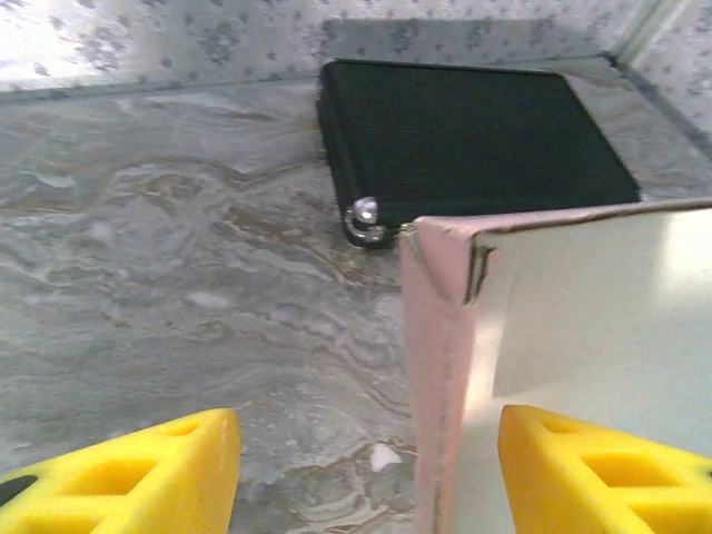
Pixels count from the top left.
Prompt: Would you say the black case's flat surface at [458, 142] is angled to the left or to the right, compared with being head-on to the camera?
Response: to the right

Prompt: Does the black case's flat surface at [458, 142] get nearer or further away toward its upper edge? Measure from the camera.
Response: further away

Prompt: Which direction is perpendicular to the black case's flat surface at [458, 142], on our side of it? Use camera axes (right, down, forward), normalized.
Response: (0.18, -0.52, -0.84)

